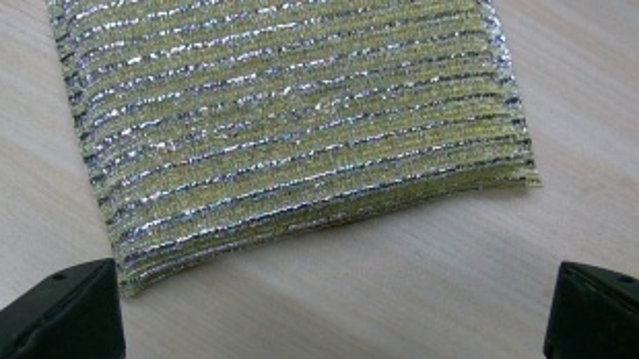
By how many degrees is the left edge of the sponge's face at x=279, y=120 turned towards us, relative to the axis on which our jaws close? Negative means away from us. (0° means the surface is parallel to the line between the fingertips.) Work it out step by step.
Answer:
Normal (right, down, forward): x=0.05, y=-0.36, z=-0.93
Line between the fingertips: x=1.00, y=0.01, z=0.06
Result: 0
